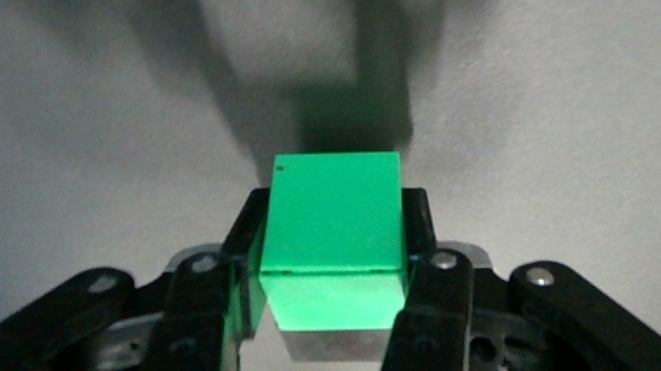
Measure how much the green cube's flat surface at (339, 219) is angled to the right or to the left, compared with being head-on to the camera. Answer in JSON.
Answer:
{"direction": "left", "degrees": 5}
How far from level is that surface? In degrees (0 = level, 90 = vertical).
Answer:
88 degrees.
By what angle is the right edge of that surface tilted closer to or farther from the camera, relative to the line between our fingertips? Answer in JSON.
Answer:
{"direction": "closer", "degrees": 1}
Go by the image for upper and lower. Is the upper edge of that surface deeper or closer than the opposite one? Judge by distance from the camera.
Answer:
Deeper.
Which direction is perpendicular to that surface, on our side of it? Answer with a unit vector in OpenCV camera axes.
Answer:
(-0.09, -0.53, -0.84)
